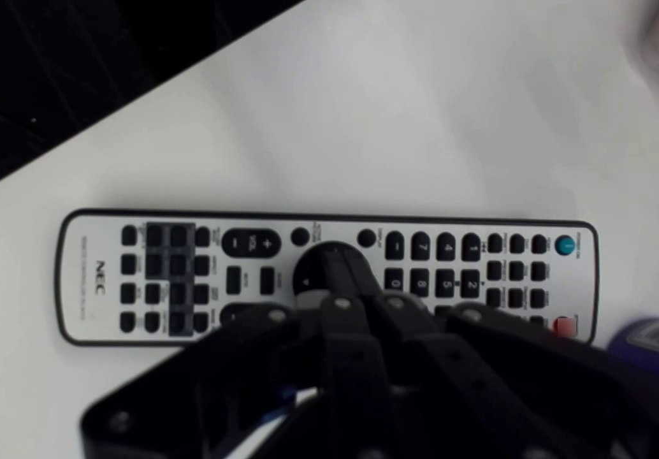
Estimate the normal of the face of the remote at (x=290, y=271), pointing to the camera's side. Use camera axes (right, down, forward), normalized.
x=0.27, y=0.00, z=-0.96
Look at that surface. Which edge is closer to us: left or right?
The left edge.
